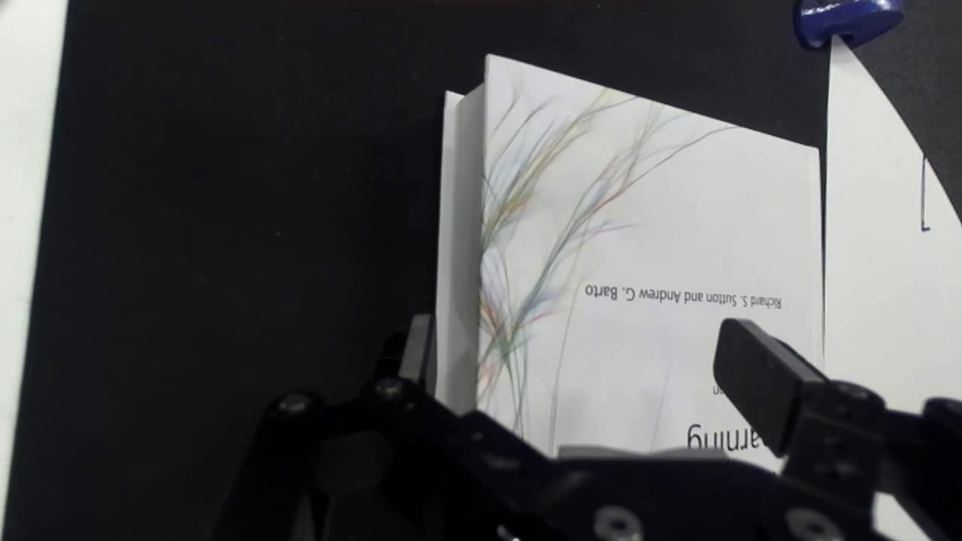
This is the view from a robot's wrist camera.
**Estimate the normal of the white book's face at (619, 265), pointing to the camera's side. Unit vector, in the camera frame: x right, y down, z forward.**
(0.47, -0.05, -0.88)

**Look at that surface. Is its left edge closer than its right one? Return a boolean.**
true

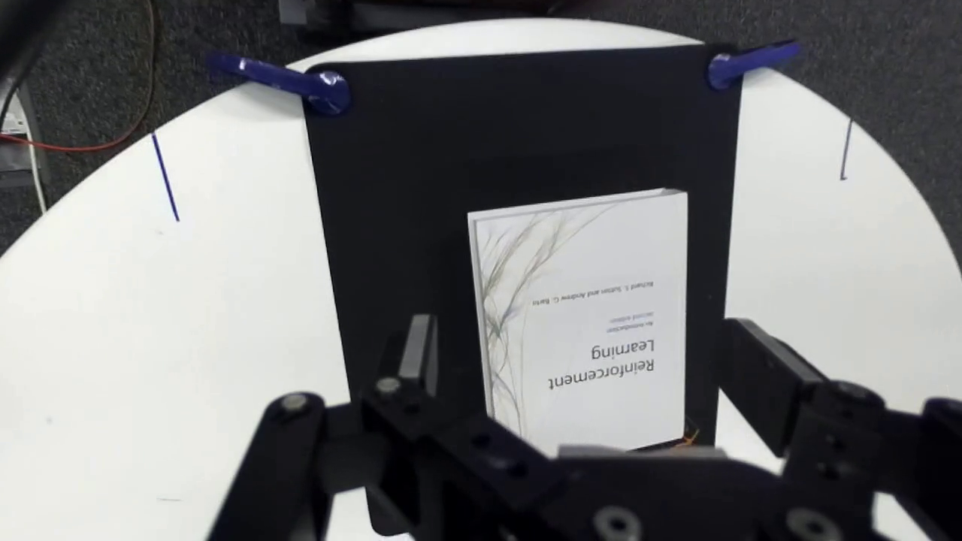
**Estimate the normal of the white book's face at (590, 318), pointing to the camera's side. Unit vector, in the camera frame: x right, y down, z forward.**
(0.25, 0.26, -0.93)

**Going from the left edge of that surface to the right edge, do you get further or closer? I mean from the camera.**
further

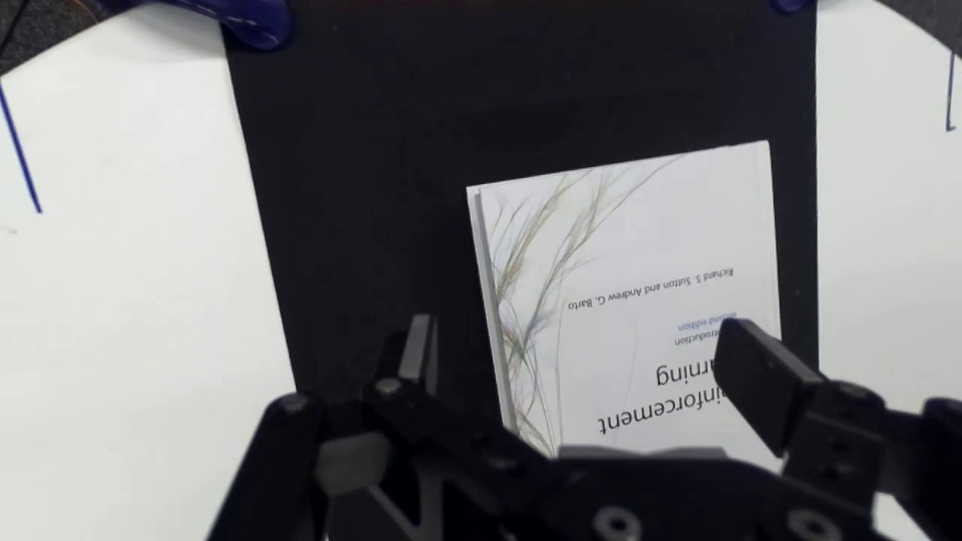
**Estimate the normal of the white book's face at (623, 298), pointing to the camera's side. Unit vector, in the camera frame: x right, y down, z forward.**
(0.25, 0.13, -0.96)

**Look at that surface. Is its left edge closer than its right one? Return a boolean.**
true

